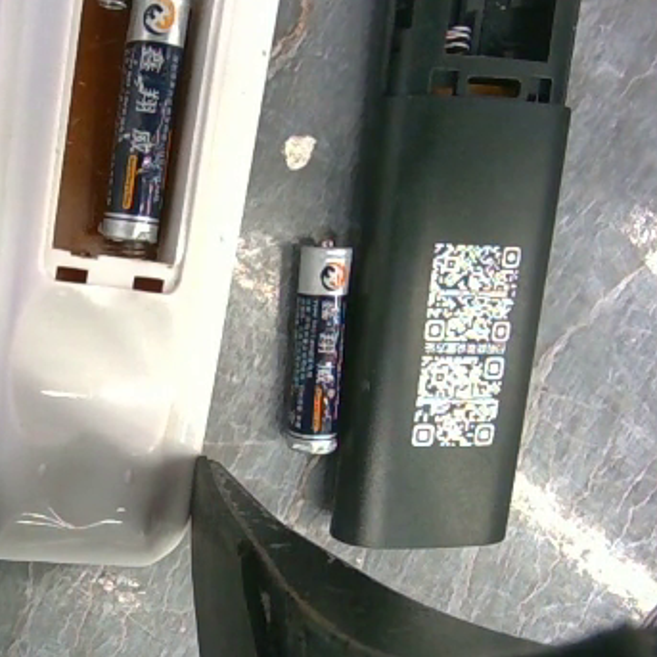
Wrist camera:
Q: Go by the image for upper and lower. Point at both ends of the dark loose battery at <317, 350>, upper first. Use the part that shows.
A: <325, 246> and <309, 452>
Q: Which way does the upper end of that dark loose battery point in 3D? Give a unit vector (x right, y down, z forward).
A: [0.07, -0.99, -0.12]
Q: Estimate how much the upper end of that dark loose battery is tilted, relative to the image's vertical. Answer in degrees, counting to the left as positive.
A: -5
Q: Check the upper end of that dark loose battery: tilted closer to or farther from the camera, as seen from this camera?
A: closer
